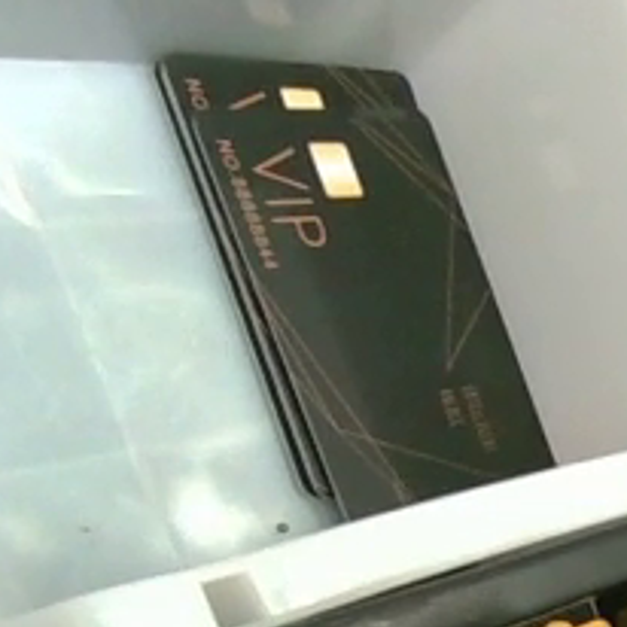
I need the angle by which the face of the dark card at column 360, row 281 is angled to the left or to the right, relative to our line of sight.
26 degrees to the right

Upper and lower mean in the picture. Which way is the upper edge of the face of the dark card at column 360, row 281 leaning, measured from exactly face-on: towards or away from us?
away from us

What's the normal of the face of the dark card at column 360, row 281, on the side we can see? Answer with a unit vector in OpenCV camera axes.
x=0.38, y=-0.35, z=-0.86

